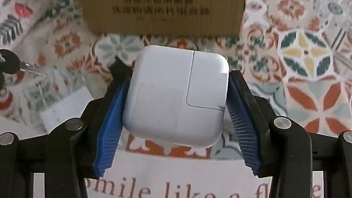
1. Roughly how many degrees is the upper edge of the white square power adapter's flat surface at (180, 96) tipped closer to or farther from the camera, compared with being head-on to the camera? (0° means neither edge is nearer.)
Farther by 13°
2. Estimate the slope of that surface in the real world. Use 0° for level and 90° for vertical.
16°
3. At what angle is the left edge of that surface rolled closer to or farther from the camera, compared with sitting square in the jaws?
0°
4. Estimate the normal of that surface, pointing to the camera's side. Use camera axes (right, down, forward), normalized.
(-0.01, -0.21, -0.98)
